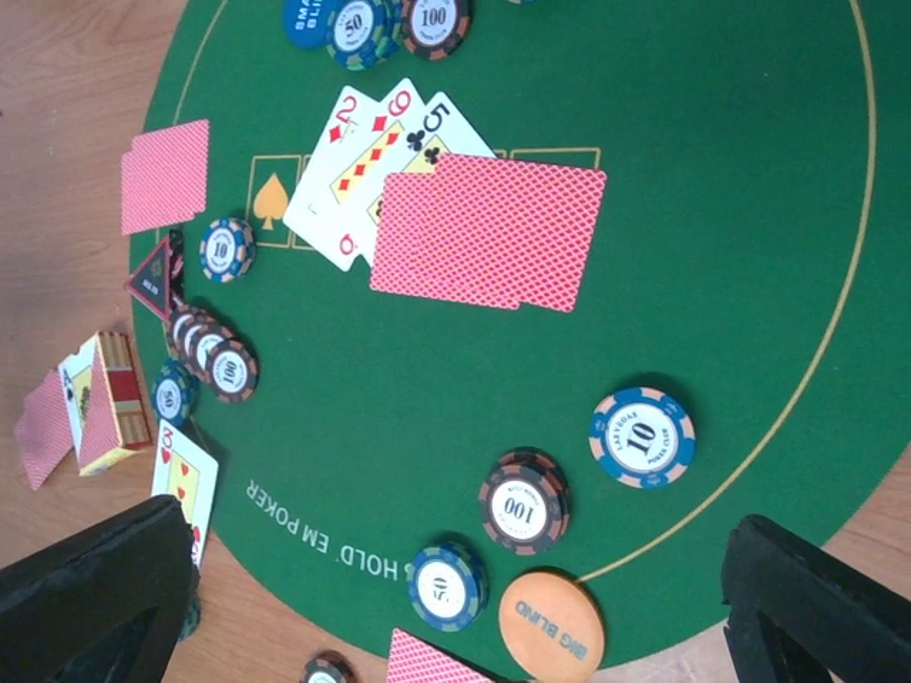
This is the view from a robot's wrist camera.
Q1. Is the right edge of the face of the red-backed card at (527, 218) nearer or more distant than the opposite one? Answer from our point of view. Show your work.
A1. Normal (right, down, forward): [-0.49, -0.03, -0.87]
Result: nearer

